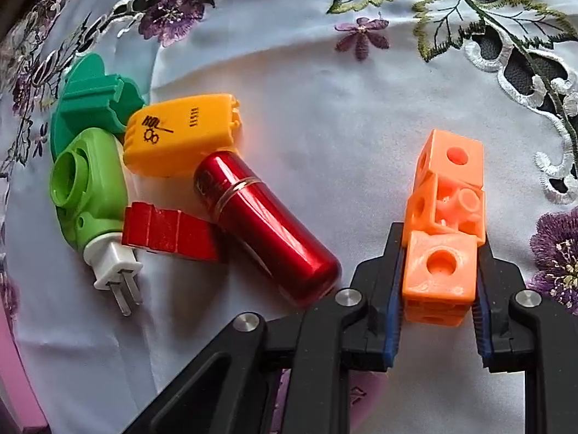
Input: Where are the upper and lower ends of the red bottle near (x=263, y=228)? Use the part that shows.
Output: (x=206, y=157) and (x=327, y=293)
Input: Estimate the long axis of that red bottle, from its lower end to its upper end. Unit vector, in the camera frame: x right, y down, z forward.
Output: [-0.66, -0.68, 0.31]
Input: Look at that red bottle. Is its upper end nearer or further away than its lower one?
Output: further away
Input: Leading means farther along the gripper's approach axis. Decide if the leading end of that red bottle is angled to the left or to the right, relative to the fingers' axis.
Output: left
